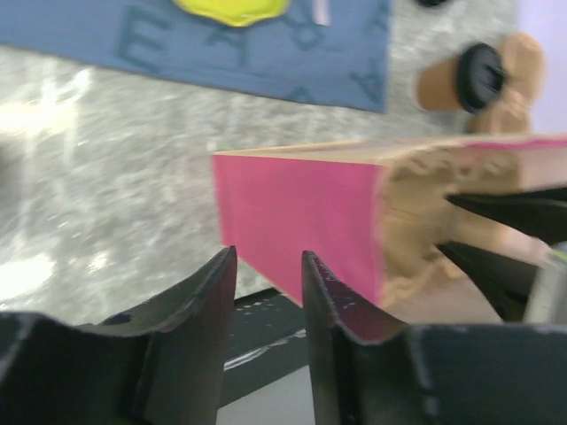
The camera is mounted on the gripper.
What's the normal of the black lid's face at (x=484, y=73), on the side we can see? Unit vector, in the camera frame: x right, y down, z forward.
(0.45, 0.12, -0.89)
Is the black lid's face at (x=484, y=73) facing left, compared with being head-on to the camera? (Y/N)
N
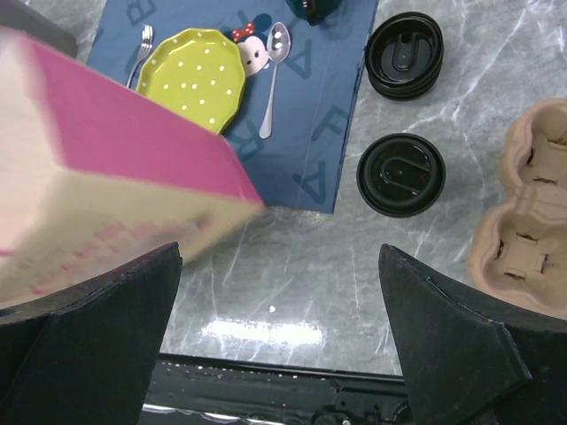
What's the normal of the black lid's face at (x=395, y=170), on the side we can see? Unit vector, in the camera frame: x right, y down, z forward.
(-0.30, -0.08, -0.95)
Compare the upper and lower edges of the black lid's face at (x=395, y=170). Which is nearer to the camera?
Lower.
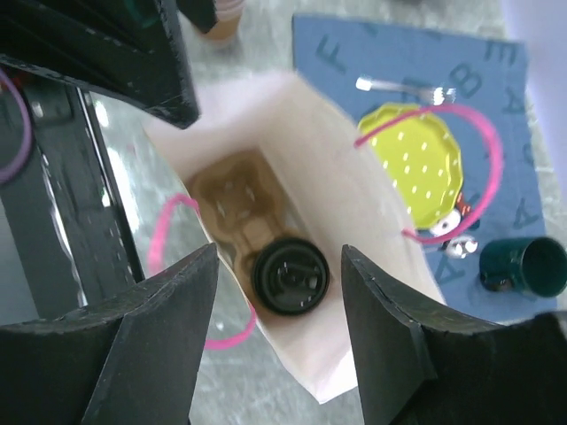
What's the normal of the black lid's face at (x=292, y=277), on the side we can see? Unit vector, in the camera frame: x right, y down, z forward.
(0.16, -0.12, -0.98)
